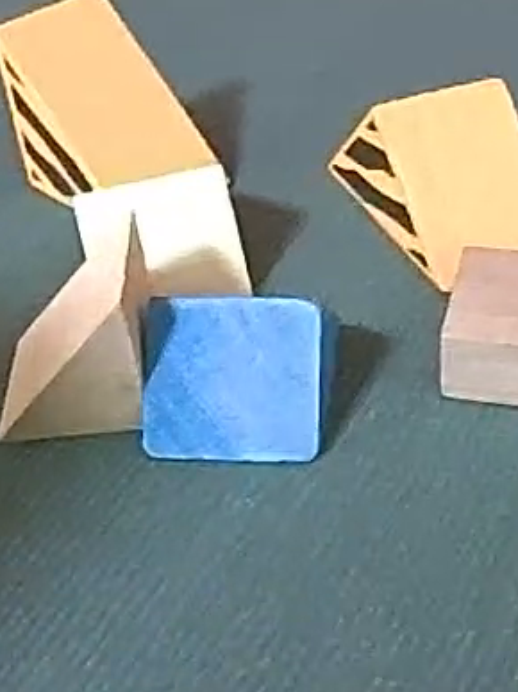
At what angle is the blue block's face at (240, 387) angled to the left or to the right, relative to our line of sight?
11° to the left.

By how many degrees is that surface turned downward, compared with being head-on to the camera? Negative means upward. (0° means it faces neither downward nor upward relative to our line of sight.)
-2

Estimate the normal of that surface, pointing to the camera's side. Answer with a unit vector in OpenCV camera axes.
(-0.18, -0.08, -0.98)

